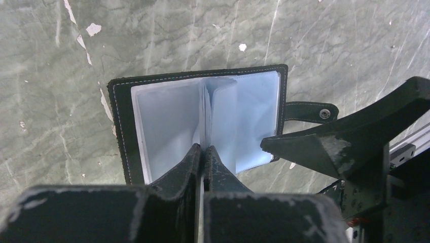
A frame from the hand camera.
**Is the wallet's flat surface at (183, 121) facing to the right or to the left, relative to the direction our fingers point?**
To the right

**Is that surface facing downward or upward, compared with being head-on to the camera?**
Downward

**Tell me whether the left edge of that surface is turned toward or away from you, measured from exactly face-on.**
Toward me

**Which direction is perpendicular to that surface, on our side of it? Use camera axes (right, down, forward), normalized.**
(0.41, 0.25, -0.88)

